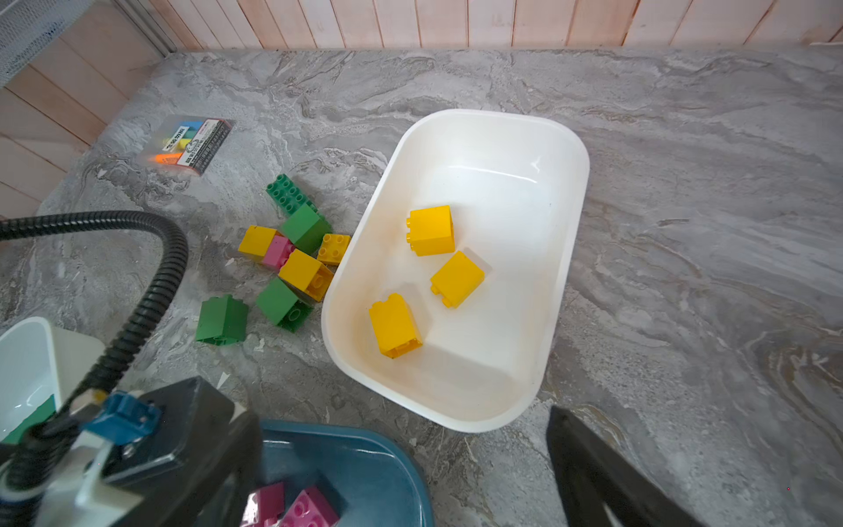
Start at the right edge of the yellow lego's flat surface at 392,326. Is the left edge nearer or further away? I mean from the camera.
Further away.
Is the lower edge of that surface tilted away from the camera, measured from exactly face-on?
No.
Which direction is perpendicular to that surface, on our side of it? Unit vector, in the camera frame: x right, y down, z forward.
(-0.20, -0.42, -0.89)
